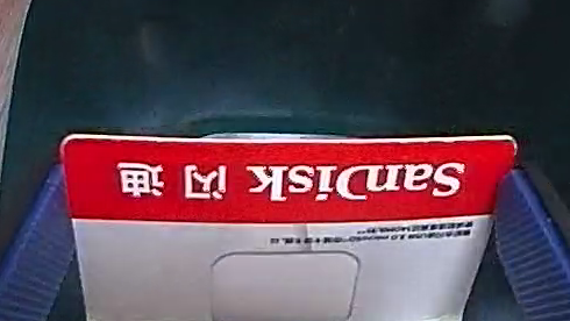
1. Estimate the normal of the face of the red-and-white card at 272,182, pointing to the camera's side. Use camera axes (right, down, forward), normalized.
[0.07, 0.59, -0.80]
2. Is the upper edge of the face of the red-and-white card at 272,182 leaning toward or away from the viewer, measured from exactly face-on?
Toward
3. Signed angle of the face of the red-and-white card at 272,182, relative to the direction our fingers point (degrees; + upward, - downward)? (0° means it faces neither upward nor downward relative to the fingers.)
-7
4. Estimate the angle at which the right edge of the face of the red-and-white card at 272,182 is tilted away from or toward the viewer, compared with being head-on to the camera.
Away by 4 degrees
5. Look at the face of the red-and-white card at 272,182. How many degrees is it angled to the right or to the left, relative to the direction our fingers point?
Right by 3 degrees
